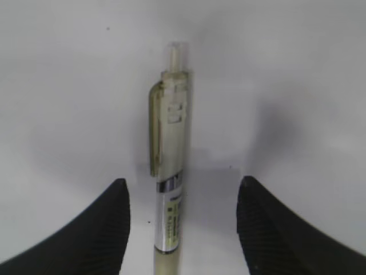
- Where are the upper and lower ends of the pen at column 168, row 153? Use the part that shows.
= column 171, row 42 and column 164, row 274
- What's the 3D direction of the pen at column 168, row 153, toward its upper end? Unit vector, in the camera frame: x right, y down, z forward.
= x=0.04, y=-0.93, z=-0.37
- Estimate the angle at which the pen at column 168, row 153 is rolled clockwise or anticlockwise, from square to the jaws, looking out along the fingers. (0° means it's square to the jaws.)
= Clockwise by 2°
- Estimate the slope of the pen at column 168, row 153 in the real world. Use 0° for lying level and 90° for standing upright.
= 2°
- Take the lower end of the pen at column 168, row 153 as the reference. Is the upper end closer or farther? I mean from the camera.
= Closer
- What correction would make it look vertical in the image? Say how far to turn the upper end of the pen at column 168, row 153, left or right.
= Turn it left by 2°
